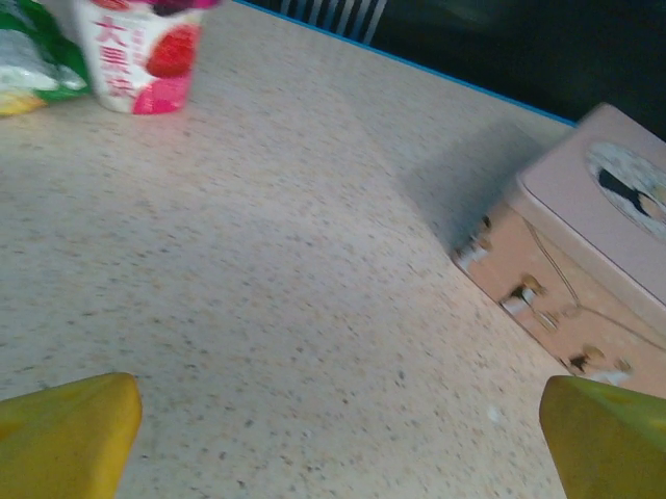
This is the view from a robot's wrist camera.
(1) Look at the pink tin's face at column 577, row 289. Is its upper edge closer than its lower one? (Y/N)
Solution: Y
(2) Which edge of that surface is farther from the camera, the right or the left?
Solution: the left edge
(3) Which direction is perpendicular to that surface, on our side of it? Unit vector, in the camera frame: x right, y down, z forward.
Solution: x=-0.68, y=0.45, z=-0.58
